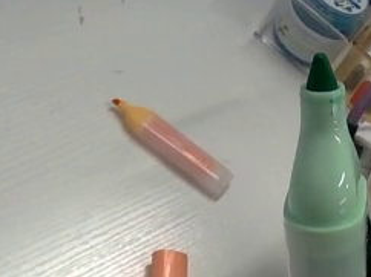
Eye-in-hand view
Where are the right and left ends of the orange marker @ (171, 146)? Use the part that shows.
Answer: (227, 187) and (111, 101)
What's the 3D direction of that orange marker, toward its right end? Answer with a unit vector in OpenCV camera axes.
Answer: x=0.79, y=0.60, z=-0.14
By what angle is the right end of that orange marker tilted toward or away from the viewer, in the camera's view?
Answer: 9° toward the viewer
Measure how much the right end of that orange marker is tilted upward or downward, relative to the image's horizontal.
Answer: 37° downward
